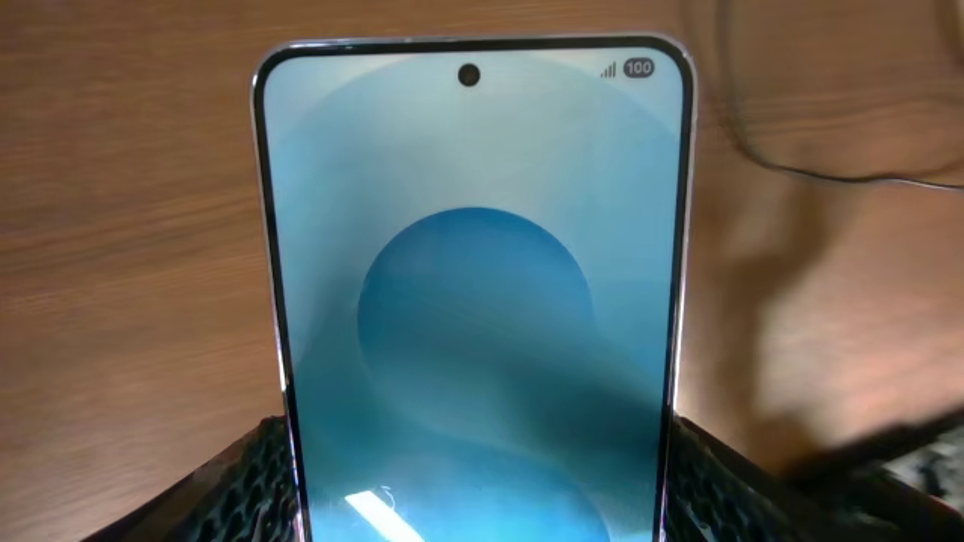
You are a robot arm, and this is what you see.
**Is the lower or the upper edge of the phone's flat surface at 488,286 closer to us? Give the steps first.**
Normal (right, down, forward): (-0.02, 0.19, -0.98)
Result: upper

